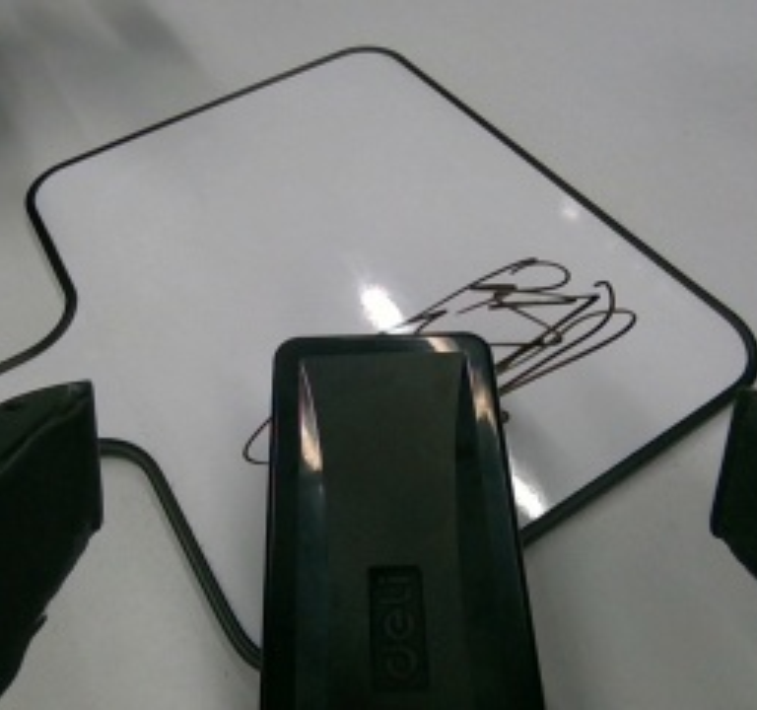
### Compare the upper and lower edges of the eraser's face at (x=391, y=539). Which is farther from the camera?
the upper edge

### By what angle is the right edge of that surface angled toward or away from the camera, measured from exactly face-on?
0 deg

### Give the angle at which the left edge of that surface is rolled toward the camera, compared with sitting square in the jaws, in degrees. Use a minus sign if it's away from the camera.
-5

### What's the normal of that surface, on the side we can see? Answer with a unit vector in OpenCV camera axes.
(-0.03, -0.52, -0.85)

